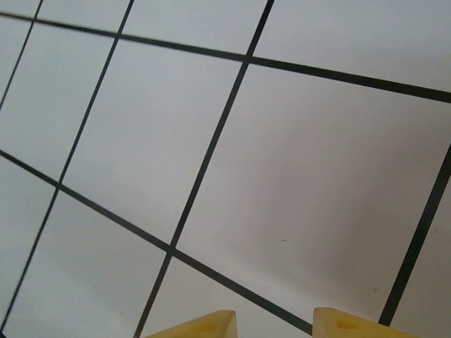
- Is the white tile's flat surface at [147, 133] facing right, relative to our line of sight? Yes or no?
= no
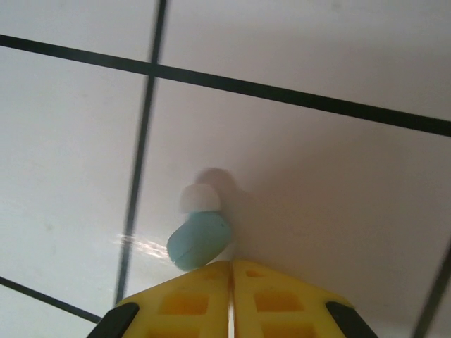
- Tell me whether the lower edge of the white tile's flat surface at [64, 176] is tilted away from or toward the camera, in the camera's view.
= away from the camera
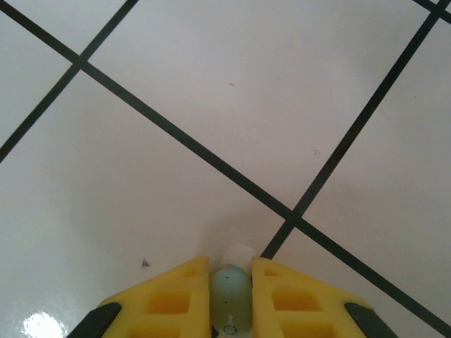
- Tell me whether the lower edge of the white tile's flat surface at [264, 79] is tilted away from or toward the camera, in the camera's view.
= toward the camera
